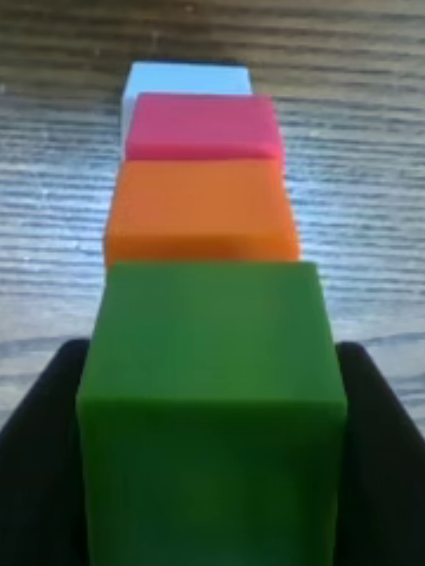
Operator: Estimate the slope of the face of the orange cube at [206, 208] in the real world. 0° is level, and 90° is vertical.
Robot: 79 degrees
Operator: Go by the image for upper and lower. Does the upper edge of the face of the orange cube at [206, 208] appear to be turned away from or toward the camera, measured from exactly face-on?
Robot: Away from the camera
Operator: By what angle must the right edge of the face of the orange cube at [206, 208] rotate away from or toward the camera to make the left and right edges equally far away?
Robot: Turn it 2 degrees toward the camera
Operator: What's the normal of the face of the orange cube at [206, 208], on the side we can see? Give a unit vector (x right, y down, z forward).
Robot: x=0.02, y=-0.75, z=-0.66
